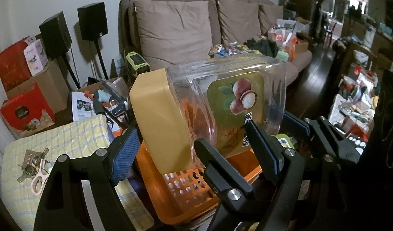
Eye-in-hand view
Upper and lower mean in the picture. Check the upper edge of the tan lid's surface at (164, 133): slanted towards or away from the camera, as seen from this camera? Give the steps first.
Normal (right, down, forward): x=0.19, y=0.46, z=-0.87
Result: Towards.

